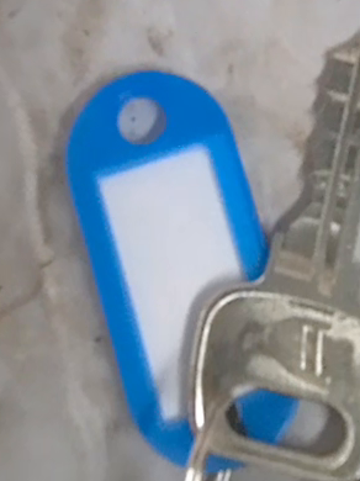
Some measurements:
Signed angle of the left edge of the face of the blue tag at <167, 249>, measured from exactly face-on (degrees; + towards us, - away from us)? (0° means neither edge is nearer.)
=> -9
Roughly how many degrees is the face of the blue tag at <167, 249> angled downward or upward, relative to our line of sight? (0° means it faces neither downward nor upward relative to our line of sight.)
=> up by 5°
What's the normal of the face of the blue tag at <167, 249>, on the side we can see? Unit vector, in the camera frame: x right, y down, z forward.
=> (-0.15, -0.10, -0.98)
